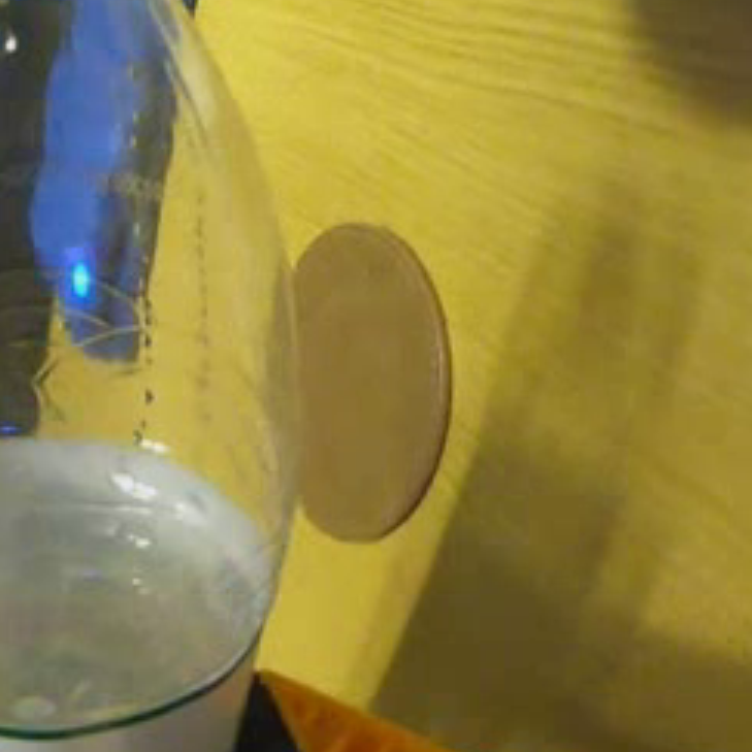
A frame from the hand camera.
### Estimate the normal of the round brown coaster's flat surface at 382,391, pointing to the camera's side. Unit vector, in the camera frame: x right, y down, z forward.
x=-0.85, y=0.05, z=-0.53

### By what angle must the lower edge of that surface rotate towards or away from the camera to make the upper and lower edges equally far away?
Turn it towards the camera by 6°.

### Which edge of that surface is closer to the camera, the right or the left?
The right edge.

